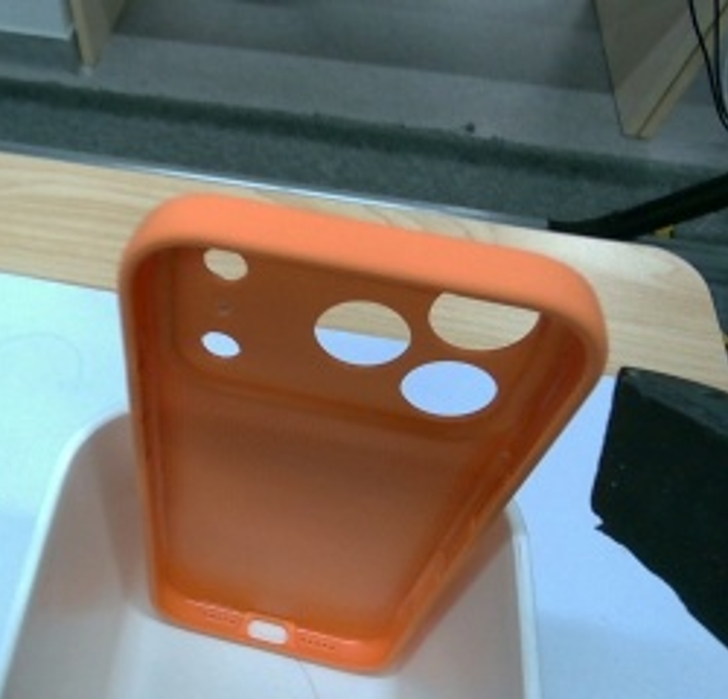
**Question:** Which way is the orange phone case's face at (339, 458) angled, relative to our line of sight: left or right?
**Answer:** left

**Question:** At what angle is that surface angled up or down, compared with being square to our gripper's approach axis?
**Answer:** 26 deg down

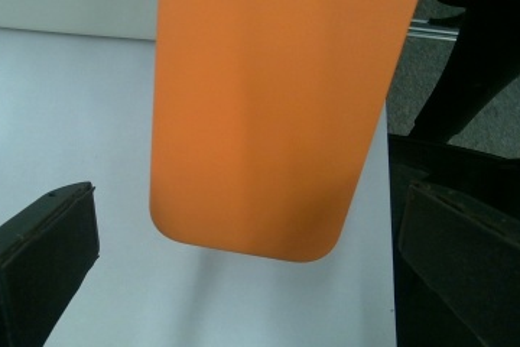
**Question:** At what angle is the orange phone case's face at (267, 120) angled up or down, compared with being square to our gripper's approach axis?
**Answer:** 4 deg down

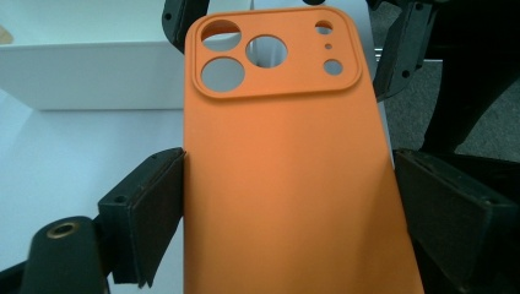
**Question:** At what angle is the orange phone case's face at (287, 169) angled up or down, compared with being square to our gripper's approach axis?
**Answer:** 36 deg up

